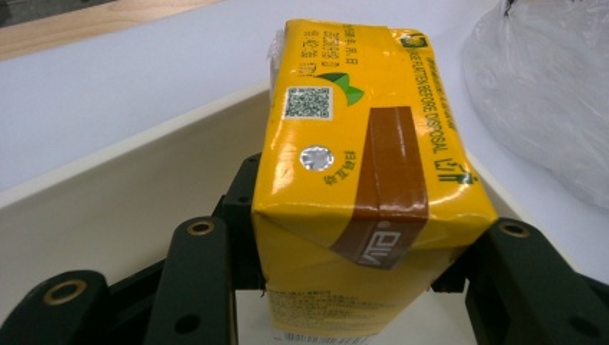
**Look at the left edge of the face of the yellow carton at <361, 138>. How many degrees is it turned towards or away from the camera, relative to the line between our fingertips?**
3° towards the camera

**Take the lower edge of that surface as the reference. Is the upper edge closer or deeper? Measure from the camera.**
deeper

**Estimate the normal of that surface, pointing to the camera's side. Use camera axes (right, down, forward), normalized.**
[0.06, -0.54, -0.84]

